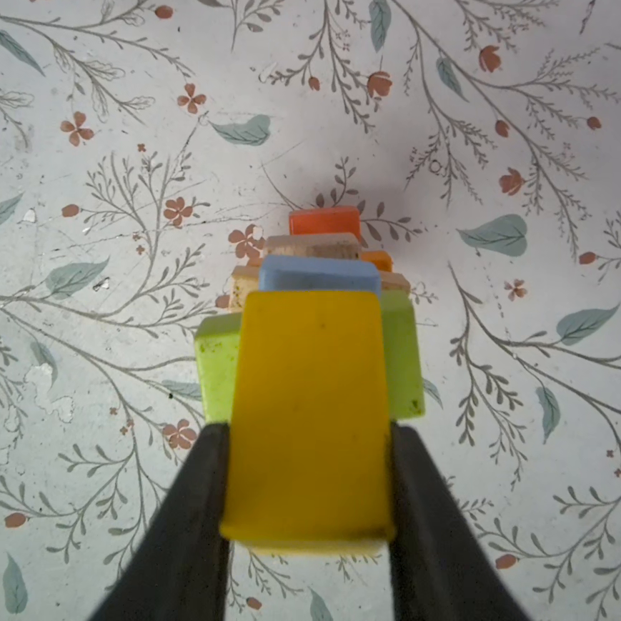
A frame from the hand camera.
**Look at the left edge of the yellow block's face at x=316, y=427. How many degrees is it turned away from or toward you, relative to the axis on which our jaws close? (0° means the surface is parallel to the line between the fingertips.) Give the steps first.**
Normal (right, down, forward): [-0.02, -0.47, -0.88]
Line between the fingertips: [1.00, -0.01, 0.01]
Result: 2° away

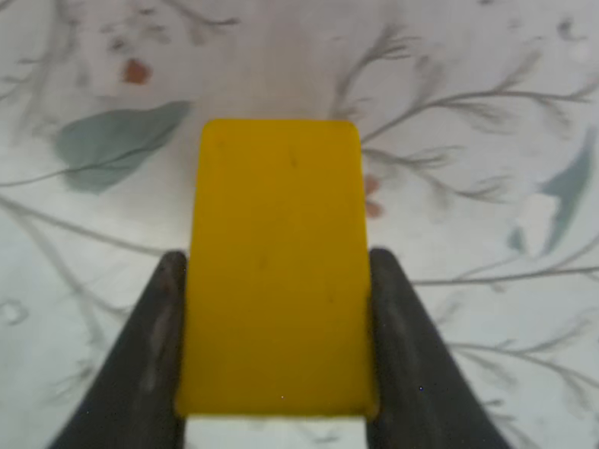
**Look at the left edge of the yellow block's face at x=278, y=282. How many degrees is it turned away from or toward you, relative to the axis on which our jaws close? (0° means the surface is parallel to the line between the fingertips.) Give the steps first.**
Normal (right, down, forward): [0.18, -0.17, -0.97]
Line between the fingertips: [1.00, -0.01, 0.04]
Result: 8° toward

